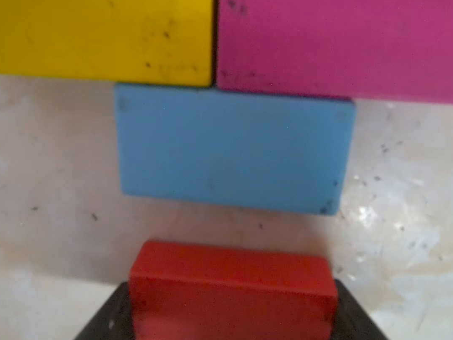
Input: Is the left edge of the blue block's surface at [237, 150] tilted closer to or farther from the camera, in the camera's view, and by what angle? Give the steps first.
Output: Normal (right, down, forward): x=-0.08, y=0.41, z=-0.91
Result: Farther by 3 degrees.
